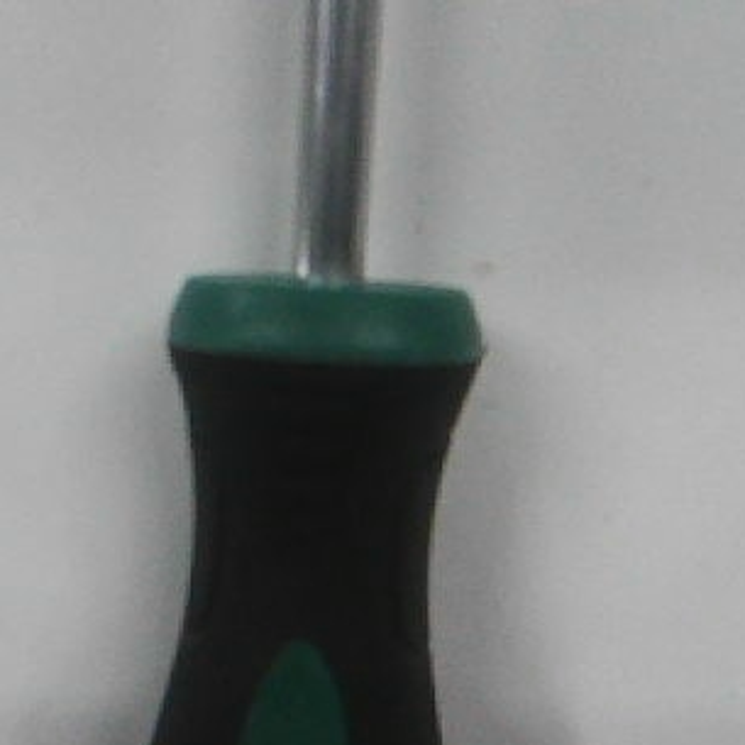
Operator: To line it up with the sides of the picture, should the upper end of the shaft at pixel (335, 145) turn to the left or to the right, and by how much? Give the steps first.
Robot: Ends: upper (341, 0); lower (330, 280)
Result: Turn it 2° to the left.
